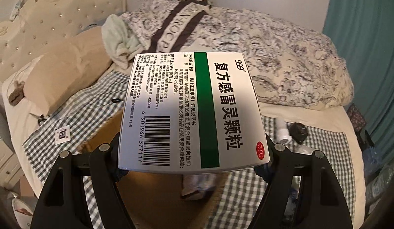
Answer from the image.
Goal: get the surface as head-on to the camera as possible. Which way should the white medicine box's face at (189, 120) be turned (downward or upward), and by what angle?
turn it 18 degrees down

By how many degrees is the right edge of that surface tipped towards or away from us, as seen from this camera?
1 degree away

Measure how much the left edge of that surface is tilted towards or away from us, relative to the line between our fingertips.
0 degrees

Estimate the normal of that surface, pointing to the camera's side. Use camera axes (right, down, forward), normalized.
(0.06, -0.35, -0.93)

